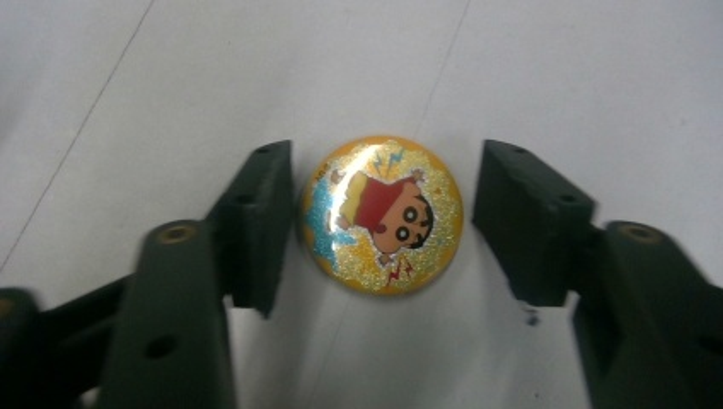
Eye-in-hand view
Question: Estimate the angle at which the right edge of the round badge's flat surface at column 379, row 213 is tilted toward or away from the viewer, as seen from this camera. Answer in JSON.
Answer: {"direction": "away", "degrees": 4}

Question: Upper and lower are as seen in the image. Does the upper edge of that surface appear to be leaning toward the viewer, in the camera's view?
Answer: No

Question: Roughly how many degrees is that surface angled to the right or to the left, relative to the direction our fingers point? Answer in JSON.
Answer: {"direction": "right", "degrees": 1}

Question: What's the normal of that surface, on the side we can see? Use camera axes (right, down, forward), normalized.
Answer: x=0.01, y=-0.19, z=-0.98

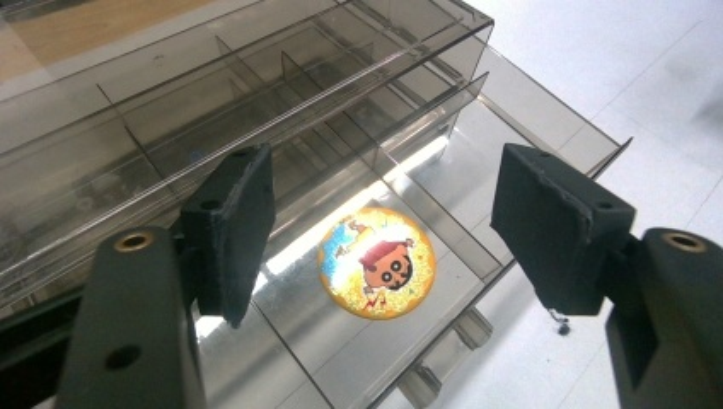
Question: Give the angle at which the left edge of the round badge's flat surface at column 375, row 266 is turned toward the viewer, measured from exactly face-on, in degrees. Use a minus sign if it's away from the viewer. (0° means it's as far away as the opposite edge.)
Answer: 8

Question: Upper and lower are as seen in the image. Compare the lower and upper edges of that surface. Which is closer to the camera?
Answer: Lower

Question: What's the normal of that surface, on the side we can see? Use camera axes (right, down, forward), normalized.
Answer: x=0.09, y=-0.49, z=-0.87

